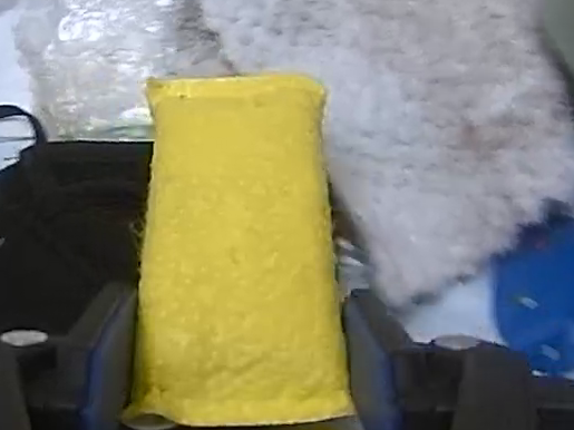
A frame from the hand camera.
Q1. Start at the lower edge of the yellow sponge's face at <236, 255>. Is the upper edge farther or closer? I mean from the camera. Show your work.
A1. Normal (right, down, forward): (0.01, -0.54, -0.84)
Result: Farther.

